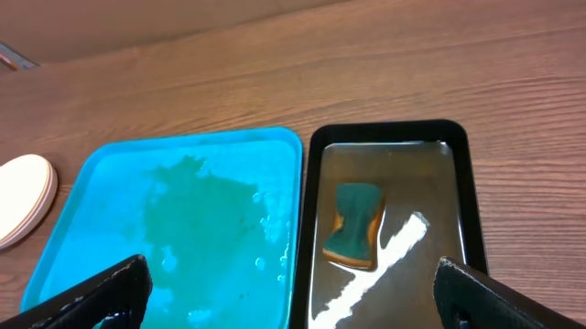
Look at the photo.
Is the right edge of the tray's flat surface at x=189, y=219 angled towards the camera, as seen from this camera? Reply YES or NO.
YES

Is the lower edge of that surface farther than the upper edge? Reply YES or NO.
NO

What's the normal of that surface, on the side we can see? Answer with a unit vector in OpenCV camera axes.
x=-0.26, y=-0.47, z=-0.84

